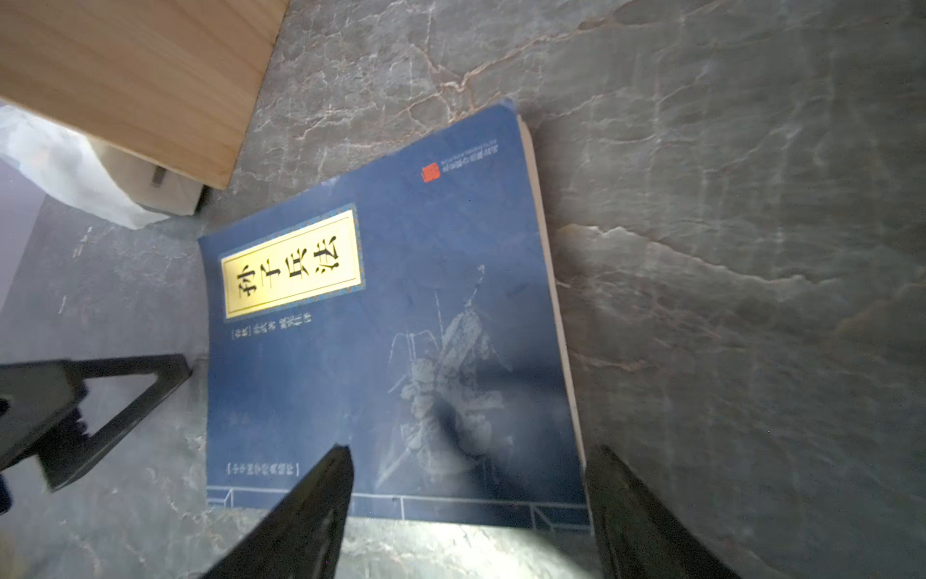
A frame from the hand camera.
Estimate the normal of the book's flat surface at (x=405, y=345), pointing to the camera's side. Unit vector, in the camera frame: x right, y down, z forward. [-0.42, -0.08, -0.90]
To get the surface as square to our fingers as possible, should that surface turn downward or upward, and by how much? Turn it down by 33°
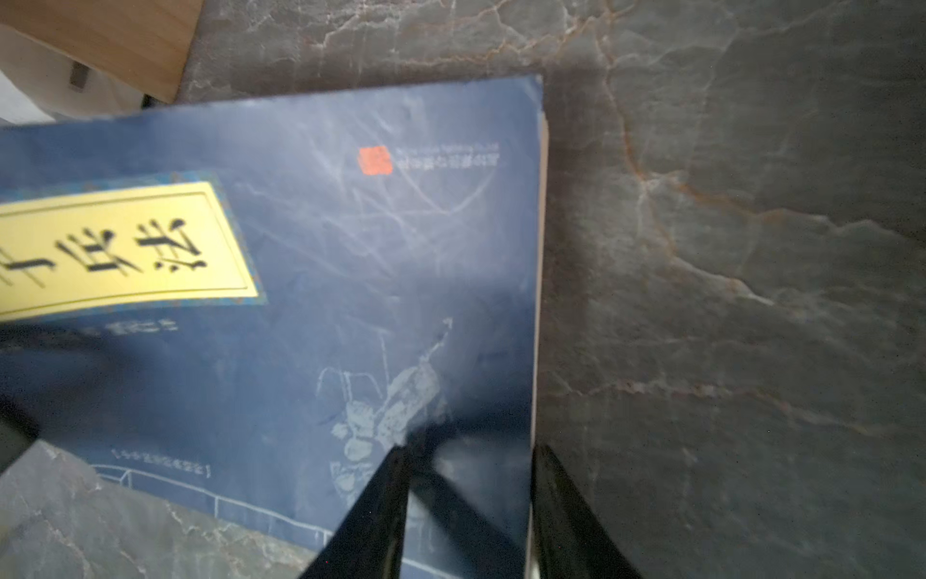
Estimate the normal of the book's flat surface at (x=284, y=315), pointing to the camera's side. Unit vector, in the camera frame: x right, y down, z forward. [-0.20, 0.27, -0.94]
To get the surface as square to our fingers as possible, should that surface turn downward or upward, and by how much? Turn it down by 12°
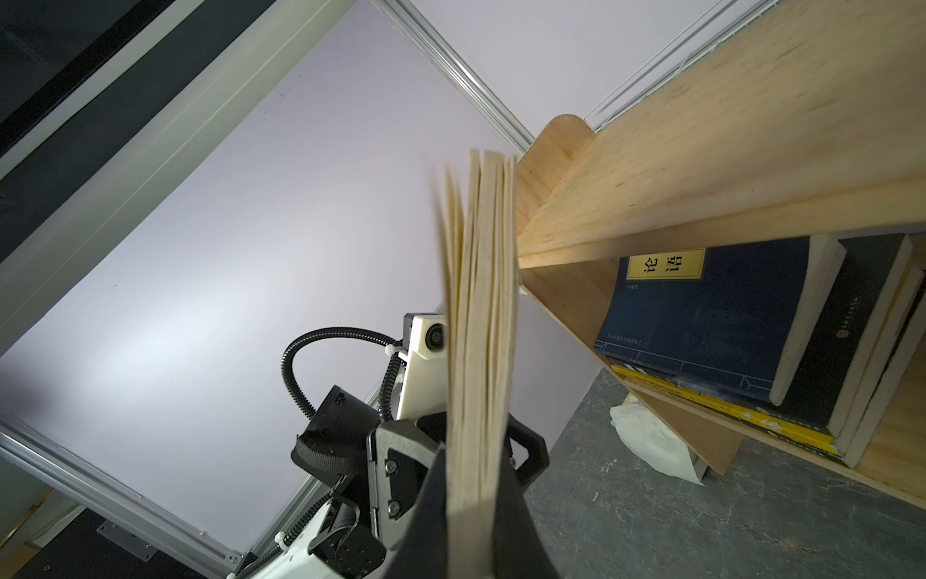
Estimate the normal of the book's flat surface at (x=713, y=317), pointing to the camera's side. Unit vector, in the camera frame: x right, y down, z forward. [-0.88, -0.40, -0.26]
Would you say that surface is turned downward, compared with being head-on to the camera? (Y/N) N
